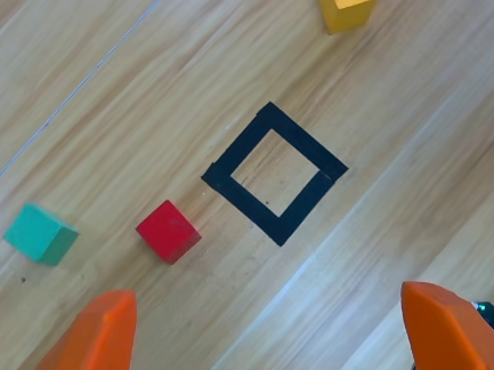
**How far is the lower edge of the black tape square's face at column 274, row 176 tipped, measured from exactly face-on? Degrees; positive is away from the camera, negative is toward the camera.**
-16

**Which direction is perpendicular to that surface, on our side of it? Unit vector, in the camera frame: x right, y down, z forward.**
x=-0.01, y=-0.26, z=-0.97

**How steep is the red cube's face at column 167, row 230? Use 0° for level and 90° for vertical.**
2°

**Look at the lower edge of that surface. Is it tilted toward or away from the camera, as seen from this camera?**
Toward the camera

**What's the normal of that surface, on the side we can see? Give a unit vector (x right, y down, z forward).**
x=-0.03, y=-0.25, z=-0.97

